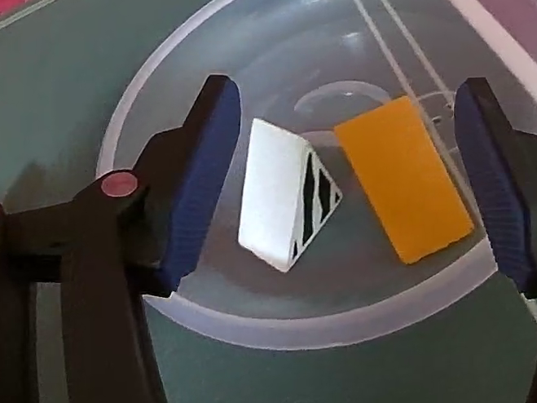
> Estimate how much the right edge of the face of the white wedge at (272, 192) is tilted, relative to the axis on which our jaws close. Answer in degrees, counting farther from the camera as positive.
-34
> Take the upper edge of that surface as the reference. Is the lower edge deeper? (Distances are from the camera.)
Yes.
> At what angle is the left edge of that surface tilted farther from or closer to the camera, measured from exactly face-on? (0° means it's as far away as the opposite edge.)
43 degrees farther.
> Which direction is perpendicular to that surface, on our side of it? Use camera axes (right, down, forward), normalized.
(-0.68, 0.20, -0.71)
